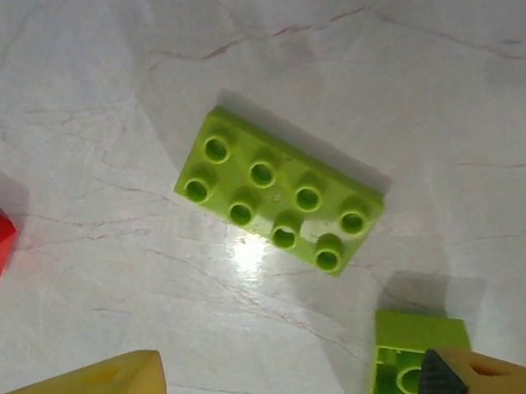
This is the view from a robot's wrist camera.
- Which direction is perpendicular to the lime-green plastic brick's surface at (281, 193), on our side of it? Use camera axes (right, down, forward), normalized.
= x=-0.17, y=0.36, z=-0.92
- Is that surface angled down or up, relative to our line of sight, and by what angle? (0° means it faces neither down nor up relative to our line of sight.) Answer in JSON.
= {"direction": "down", "degrees": 21}
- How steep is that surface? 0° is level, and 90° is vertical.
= 3°
